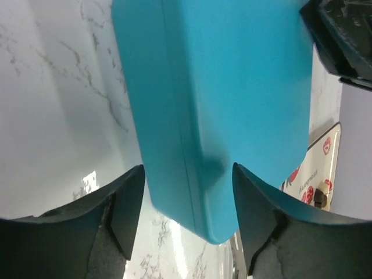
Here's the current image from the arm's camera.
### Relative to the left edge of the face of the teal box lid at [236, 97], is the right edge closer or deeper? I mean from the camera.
deeper

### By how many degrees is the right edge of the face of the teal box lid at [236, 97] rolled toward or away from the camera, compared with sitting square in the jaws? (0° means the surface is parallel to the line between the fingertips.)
44° away

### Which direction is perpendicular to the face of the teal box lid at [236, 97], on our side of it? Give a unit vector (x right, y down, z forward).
[0.69, 0.16, -0.71]

